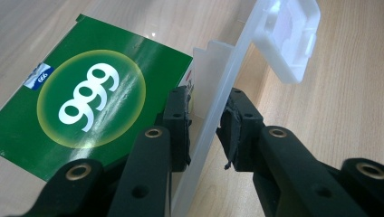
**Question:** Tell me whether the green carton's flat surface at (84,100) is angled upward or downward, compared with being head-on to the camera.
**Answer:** up

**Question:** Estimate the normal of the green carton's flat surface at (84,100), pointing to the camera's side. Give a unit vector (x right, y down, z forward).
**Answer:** (0.00, -0.35, -0.94)

